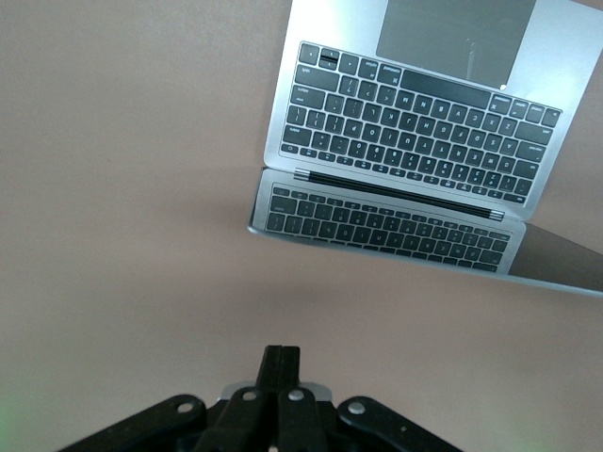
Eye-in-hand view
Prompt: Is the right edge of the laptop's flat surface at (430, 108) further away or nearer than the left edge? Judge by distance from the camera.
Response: further away

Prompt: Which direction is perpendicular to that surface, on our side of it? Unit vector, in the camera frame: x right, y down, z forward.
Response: (0.08, 0.30, -0.95)

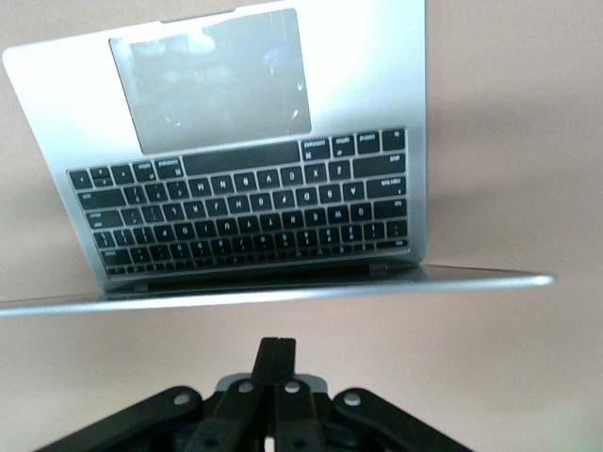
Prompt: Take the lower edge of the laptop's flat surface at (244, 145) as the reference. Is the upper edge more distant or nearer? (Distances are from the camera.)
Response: nearer

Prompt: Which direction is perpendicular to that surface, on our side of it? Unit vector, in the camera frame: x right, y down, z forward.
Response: (-0.05, 0.39, -0.92)

